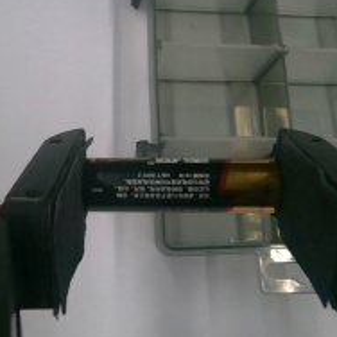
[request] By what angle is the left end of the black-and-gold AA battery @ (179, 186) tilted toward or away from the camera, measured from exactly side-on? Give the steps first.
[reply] Ends: left (83, 187); right (279, 186)
Axis, right to left (right, down, forward): (-1.00, 0.01, -0.06)
Result: 5 degrees toward the camera.
